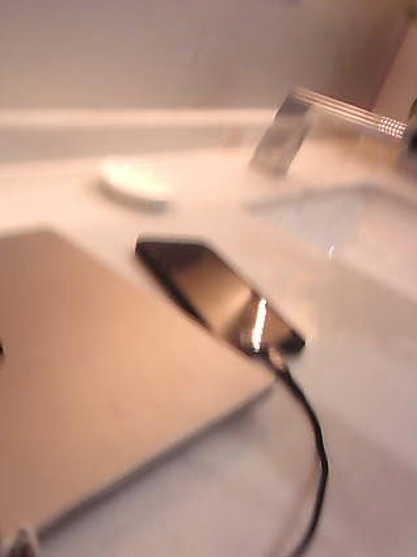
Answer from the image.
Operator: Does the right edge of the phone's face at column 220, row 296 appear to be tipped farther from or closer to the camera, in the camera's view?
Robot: Farther.
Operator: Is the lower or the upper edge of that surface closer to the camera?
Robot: Lower.
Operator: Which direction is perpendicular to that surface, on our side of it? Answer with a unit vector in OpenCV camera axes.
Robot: x=0.34, y=-0.84, z=-0.42
